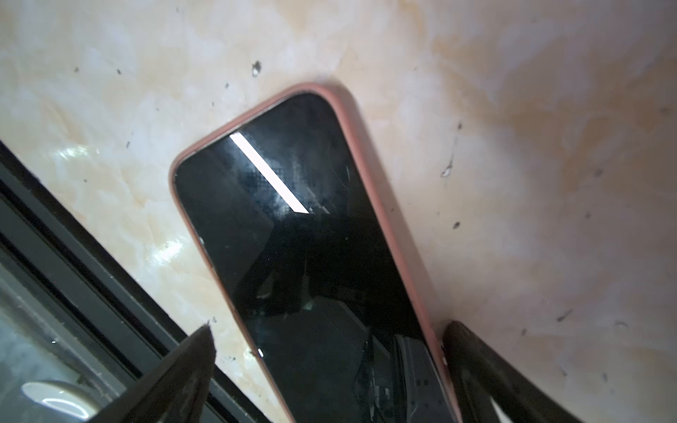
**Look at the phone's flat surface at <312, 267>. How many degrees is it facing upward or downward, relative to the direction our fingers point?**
Up by 11°

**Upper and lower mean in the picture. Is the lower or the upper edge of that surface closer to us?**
Upper

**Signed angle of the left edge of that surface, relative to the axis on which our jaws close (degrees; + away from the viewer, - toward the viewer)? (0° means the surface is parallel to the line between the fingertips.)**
13

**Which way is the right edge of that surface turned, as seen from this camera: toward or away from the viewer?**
Toward

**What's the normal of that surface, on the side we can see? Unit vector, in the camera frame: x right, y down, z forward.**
x=-0.17, y=0.30, z=-0.94

